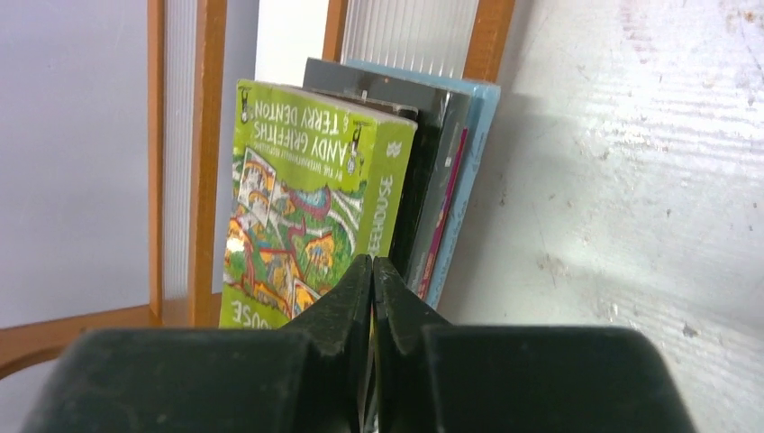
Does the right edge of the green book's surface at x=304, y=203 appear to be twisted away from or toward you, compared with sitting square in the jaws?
Toward.
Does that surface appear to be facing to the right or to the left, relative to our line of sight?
Left.
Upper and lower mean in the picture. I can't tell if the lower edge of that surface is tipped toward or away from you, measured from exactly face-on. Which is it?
Away.
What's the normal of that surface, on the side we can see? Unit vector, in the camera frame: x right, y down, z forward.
[-0.74, 0.10, -0.67]
